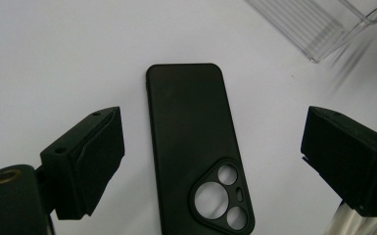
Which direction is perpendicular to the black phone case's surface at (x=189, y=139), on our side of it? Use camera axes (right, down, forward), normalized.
(0.15, -0.34, -0.93)
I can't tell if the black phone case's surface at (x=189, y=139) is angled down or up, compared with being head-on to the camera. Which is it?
up
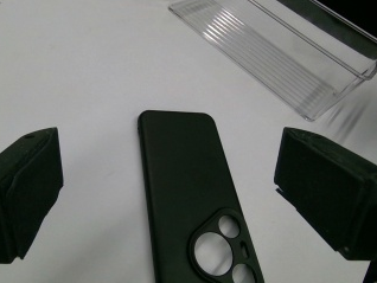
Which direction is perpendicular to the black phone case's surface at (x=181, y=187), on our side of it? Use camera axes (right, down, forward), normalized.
(0.33, -0.55, -0.77)
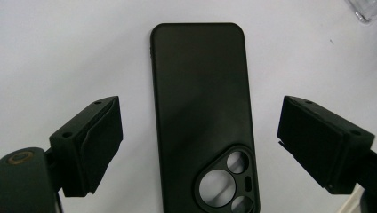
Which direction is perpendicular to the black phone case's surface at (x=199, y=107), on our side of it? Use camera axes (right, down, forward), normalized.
(0.15, -0.04, -0.99)
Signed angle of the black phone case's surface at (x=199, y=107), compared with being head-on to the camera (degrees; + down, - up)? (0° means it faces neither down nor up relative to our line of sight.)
-2
